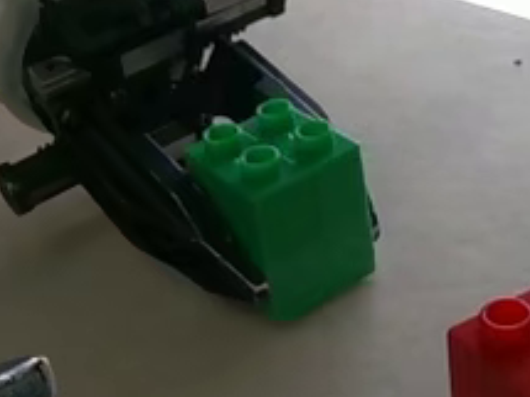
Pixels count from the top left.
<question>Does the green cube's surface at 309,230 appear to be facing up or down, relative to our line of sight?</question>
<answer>Down</answer>
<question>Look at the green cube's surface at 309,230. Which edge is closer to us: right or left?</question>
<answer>Left</answer>
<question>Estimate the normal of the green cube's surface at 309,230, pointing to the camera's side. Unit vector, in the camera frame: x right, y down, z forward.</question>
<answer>[0.47, 0.31, -0.82]</answer>
